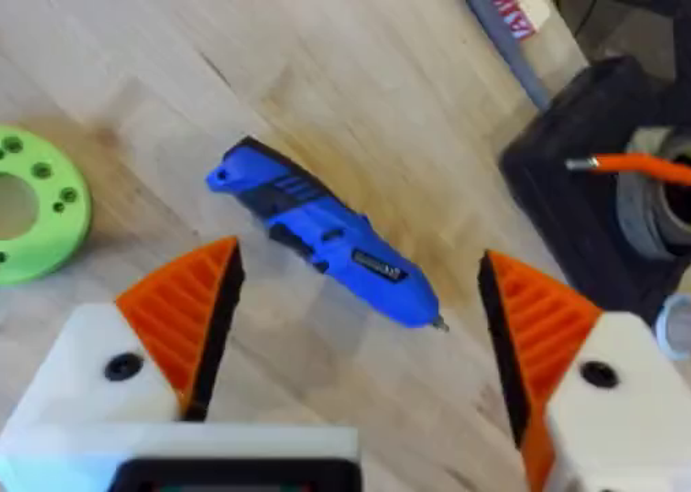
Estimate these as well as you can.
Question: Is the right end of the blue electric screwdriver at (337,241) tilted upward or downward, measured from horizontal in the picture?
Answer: Down.

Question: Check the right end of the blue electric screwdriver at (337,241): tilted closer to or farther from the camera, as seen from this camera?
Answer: Farther.

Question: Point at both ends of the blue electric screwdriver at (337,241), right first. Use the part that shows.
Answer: (445,331) and (227,151)

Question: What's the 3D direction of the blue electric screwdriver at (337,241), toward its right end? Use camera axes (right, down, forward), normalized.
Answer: [0.73, 0.60, 0.33]

